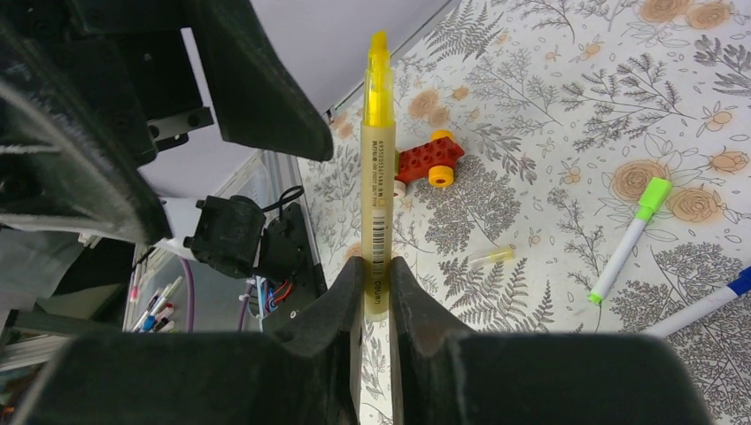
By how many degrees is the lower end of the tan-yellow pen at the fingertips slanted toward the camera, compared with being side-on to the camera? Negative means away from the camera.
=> -24
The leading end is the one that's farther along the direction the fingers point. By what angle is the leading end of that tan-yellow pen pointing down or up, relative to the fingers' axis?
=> 66° up.
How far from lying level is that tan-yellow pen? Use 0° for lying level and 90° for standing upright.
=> 40°.
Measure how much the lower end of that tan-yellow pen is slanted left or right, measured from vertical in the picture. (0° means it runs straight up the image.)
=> 1° left.
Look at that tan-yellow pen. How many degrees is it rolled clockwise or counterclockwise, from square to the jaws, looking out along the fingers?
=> 2° clockwise.
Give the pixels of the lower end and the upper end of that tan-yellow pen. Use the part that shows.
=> (375, 321) and (380, 31)
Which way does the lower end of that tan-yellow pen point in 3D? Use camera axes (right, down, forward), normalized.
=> (-0.01, 0.90, 0.44)
